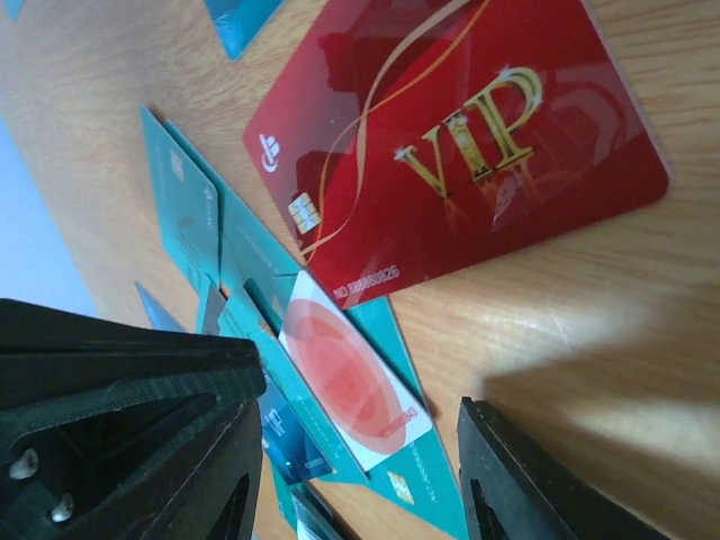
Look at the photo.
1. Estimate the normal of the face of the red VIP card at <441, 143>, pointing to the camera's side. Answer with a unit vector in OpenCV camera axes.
x=-0.71, y=0.40, z=-0.58
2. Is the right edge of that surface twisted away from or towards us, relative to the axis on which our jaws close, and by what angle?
towards by 45 degrees
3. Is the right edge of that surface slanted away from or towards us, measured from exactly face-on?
towards
